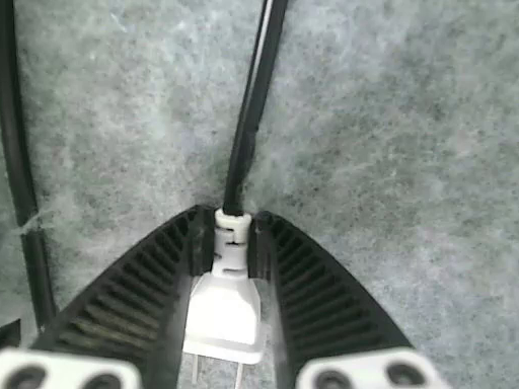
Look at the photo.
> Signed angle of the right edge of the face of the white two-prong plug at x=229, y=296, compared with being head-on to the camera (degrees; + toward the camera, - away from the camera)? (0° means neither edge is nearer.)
4
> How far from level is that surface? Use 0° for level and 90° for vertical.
5 degrees
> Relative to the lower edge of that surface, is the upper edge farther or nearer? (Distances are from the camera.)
nearer
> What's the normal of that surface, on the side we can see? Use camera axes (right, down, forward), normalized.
x=0.00, y=0.35, z=-0.94
